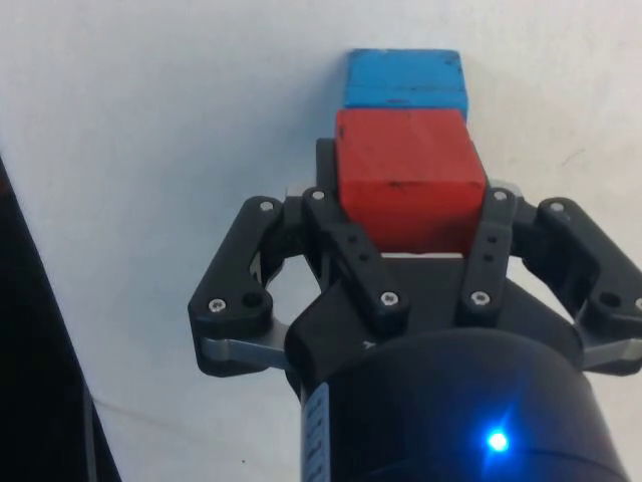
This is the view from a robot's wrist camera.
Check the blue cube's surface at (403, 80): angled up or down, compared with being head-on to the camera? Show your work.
Normal (right, down, forward): [-0.01, -0.74, -0.67]
Result: up
